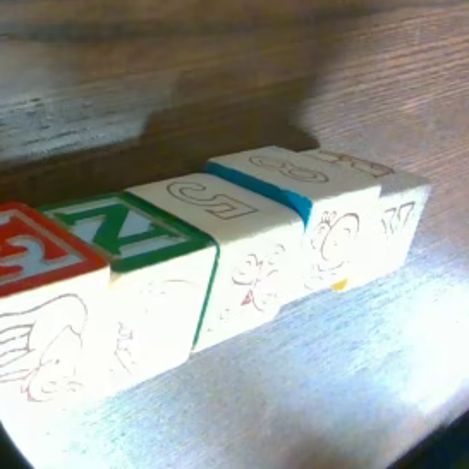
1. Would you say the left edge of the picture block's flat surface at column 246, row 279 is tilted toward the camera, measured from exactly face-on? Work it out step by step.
Normal (right, down, forward): [0.78, 0.40, -0.48]
Result: Yes.
